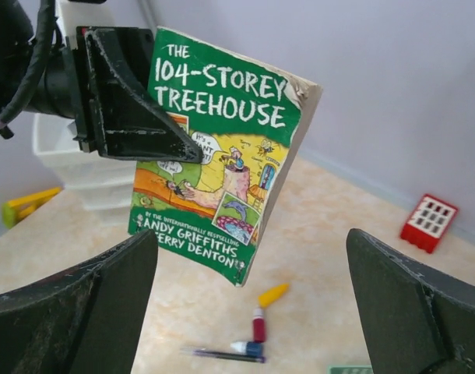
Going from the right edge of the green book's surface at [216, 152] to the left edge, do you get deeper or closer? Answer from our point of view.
Deeper.
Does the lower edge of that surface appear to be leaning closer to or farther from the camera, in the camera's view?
Farther.
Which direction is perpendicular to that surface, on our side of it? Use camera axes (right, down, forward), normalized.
(-0.37, 0.38, -0.85)
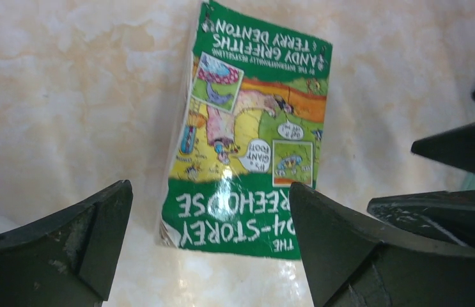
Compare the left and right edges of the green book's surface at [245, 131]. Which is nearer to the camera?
Left.
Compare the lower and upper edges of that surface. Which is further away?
Upper.
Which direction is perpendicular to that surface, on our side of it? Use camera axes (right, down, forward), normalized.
(0.37, -0.07, -0.93)
